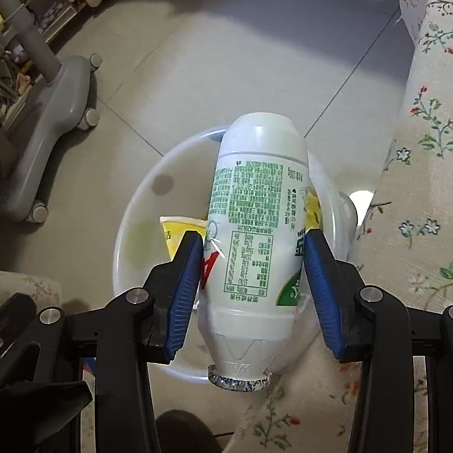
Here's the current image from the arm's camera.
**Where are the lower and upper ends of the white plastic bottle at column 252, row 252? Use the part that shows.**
column 238, row 390 and column 267, row 113

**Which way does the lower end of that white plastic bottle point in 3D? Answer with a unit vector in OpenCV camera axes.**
[-0.12, 0.98, -0.13]

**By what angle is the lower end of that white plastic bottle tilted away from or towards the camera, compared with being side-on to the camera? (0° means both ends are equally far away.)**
4 degrees towards

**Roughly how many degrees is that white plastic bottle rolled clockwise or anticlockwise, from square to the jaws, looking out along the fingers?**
7 degrees clockwise

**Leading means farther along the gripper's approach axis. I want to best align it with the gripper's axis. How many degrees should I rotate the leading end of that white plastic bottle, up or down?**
turn it 55 degrees down

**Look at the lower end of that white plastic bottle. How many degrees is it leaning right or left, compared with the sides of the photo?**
6 degrees left

